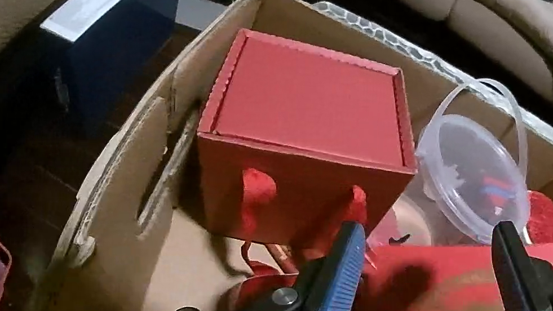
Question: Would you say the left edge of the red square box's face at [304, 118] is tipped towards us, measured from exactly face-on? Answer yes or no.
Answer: yes

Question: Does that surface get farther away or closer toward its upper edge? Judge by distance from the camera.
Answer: farther away

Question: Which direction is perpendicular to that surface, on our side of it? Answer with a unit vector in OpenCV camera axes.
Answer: x=0.15, y=-0.57, z=-0.81

